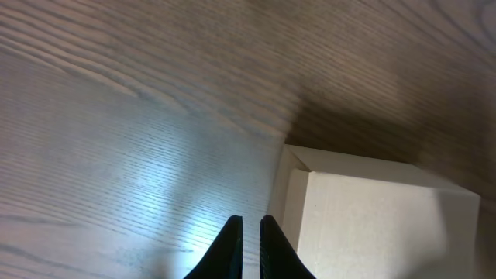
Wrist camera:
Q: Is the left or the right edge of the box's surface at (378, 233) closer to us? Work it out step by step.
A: Normal (right, down, forward): (0.16, 0.15, -0.97)
Result: Left
